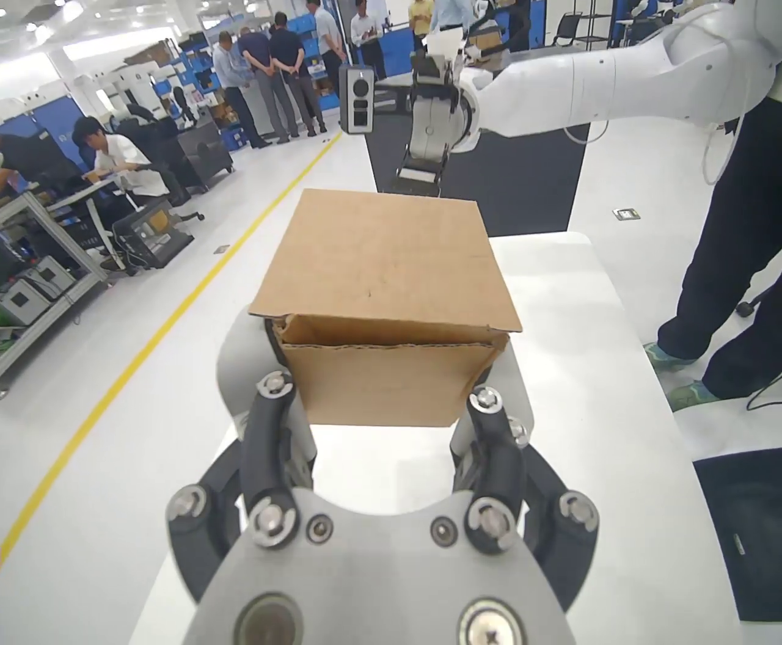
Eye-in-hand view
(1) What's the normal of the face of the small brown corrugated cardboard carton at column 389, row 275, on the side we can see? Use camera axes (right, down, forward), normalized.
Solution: (0.08, -0.64, -0.76)
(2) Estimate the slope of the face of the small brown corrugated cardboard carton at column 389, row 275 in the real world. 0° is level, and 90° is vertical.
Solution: 18 deg
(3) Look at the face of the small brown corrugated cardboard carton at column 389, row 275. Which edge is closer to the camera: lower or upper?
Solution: lower
